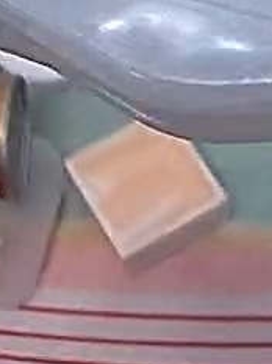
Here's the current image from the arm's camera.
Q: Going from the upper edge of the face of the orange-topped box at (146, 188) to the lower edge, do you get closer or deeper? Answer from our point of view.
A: closer
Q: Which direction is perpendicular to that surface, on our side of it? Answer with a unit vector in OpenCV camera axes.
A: [-0.06, -0.24, -0.97]
